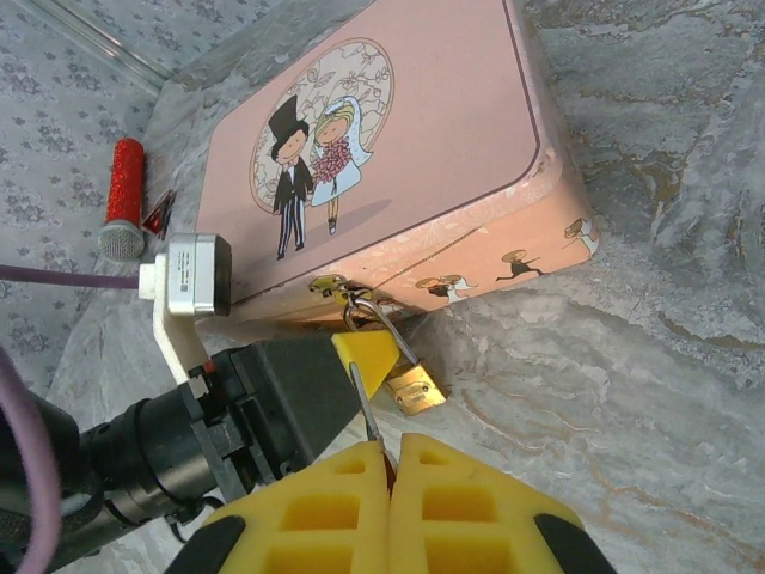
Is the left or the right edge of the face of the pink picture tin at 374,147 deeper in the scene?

The left edge

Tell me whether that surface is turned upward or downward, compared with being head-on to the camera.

Upward

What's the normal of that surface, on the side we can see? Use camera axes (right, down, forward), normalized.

(-0.60, -0.31, -0.74)

